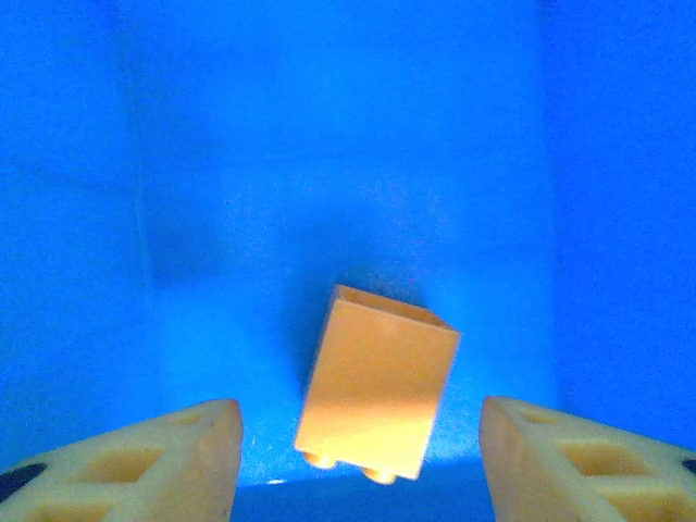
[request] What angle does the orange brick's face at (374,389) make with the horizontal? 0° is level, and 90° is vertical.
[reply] 1°.
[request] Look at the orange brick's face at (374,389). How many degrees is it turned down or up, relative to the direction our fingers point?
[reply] 23° up.
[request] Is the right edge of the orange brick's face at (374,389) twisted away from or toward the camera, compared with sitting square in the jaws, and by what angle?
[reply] 4° away.
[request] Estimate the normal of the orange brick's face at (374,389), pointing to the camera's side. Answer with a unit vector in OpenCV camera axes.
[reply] x=0.05, y=0.05, z=-1.00
